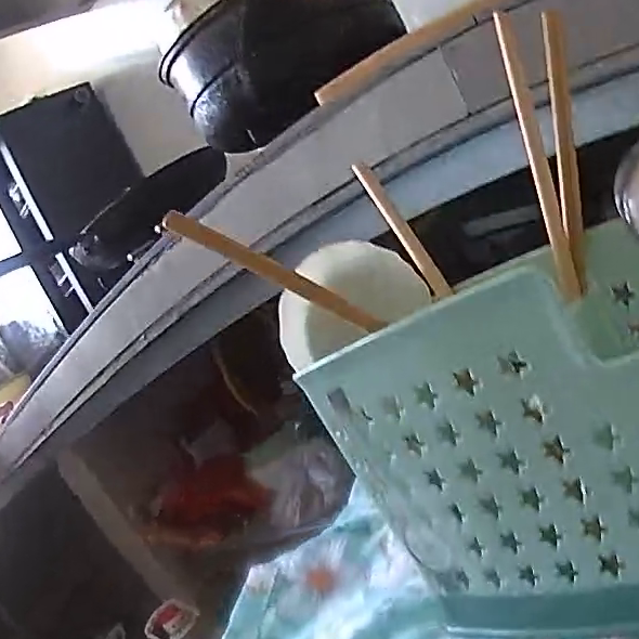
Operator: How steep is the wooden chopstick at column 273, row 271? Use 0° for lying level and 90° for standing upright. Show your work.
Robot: Ends: right column 381, row 330; left column 164, row 216
Axis, left to right (right, down, forward): x=0.87, y=0.49, z=-0.05
Up: x=-0.59, y=-0.80, z=-0.09
Result: 65 deg.
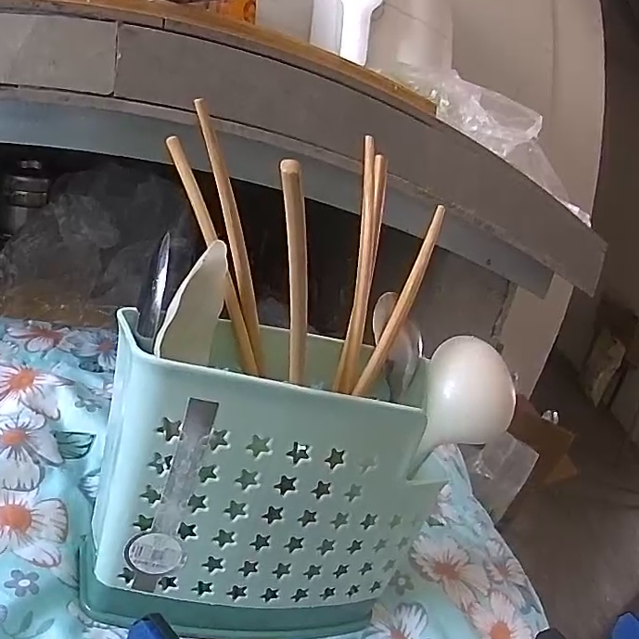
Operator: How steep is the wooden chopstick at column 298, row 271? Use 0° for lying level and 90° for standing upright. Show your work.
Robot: Ends: upper column 289, row 160; lower column 296, row 384
Axis, lower to upper (right, down, forward): x=0.07, y=-0.72, z=-0.69
Up: x=0.38, y=-0.86, z=-0.34
Result: 61 deg.
